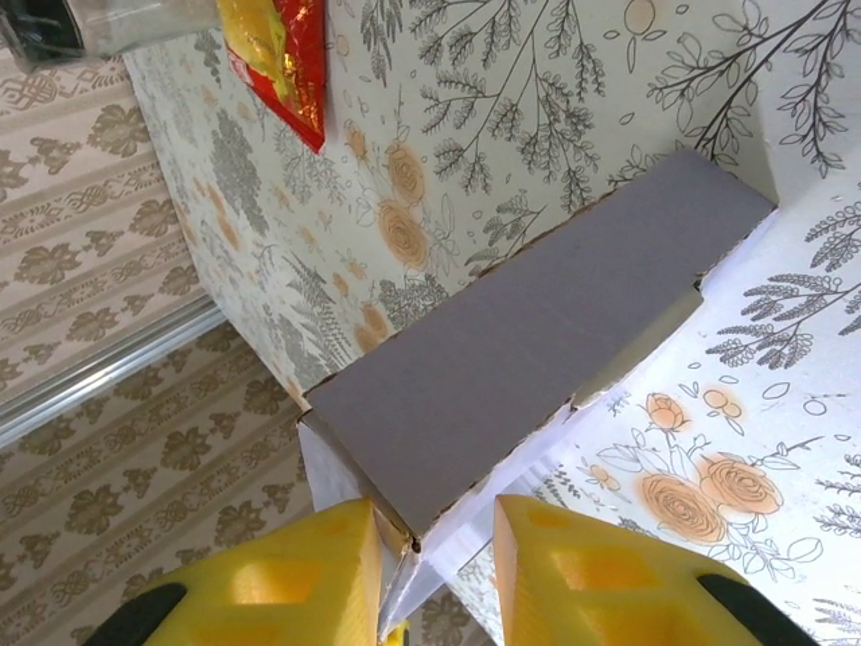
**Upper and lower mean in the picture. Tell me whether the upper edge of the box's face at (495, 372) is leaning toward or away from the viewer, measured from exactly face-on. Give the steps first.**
Normal (right, down, forward): (0.10, -0.55, -0.83)
Result: Away from the viewer

